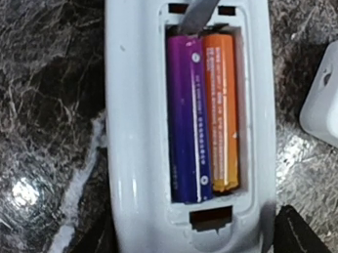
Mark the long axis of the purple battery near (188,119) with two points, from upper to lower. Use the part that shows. (184,35) and (193,202)
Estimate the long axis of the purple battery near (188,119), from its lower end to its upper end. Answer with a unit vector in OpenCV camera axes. x=-0.05, y=-0.99, z=-0.09
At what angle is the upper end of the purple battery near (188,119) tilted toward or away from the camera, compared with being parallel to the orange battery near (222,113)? 1° away from the camera
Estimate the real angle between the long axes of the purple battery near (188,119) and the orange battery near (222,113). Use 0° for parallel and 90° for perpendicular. 1°
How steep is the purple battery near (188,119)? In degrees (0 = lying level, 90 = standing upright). 0°
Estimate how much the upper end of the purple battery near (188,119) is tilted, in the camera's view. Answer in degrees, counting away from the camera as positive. -4
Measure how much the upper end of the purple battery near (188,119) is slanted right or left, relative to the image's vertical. 3° left
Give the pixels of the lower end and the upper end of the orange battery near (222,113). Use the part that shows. (225,191) and (218,34)
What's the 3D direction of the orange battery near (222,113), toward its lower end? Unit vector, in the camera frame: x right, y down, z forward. x=0.04, y=0.99, z=0.11
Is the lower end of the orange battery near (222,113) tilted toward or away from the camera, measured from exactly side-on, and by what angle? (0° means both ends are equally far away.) 5° away from the camera
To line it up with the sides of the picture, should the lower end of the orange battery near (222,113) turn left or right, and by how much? Turn it 2° left
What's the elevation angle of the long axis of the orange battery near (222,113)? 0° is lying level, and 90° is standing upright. 2°
